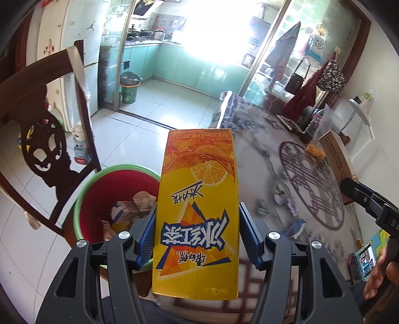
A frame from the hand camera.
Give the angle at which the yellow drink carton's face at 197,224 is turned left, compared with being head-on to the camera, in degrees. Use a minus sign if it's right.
5
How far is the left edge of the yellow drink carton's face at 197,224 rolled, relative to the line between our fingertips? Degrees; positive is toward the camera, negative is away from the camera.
-5
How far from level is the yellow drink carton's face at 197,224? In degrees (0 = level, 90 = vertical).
25°
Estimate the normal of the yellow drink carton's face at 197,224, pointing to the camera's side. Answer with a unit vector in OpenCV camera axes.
[-0.07, -0.51, -0.86]
